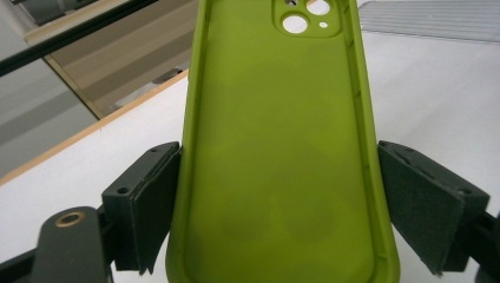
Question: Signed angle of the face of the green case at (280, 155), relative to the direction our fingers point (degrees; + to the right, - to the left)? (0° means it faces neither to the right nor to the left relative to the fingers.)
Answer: 0

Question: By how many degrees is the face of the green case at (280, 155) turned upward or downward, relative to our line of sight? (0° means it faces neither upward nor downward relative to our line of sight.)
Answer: upward by 17°

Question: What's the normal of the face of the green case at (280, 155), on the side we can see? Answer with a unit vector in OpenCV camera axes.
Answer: [0.00, -0.34, -0.94]

